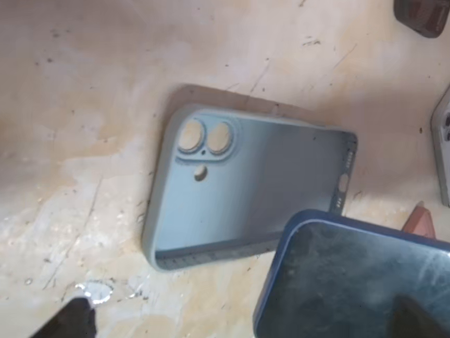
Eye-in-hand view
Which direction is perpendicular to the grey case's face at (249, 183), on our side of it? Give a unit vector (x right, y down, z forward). (0.61, 0.31, -0.73)
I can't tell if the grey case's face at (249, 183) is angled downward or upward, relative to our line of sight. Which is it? Down
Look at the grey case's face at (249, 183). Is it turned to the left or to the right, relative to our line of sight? Right
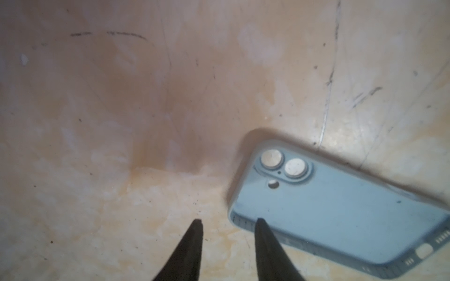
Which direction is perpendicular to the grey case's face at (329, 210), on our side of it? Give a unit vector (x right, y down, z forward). (-0.13, 0.41, -0.90)
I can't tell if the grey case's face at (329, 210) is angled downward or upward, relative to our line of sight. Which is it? Down
